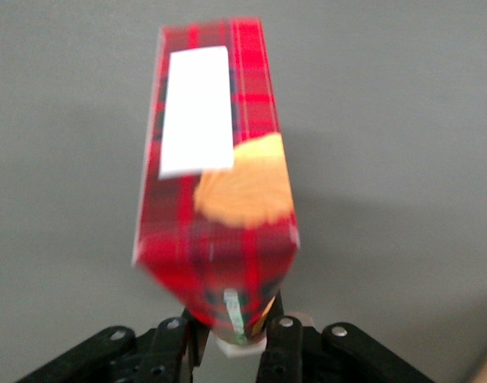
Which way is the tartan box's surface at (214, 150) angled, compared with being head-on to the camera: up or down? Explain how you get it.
Normal (right, down, forward): [-0.09, -0.51, -0.86]
Result: up
